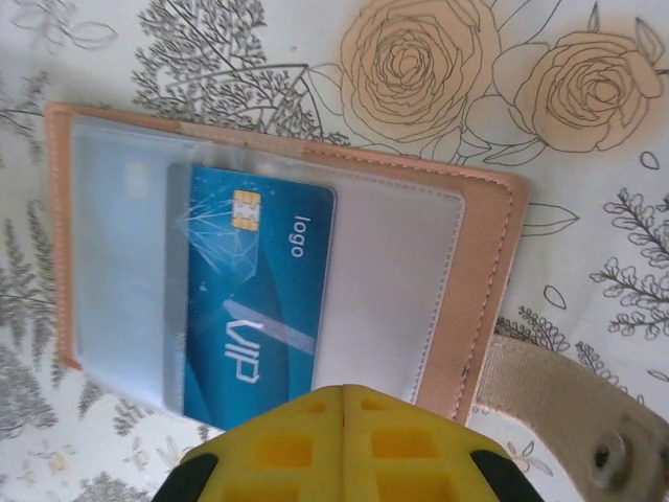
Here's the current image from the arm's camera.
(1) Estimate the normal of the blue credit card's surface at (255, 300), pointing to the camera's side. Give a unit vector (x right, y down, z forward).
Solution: x=-0.32, y=0.19, z=-0.93
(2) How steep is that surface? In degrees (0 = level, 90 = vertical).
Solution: 2°
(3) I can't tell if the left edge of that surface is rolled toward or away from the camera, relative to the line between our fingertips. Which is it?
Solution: away from the camera
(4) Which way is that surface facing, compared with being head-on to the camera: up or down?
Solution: down
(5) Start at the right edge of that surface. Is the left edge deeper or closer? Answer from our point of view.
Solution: deeper
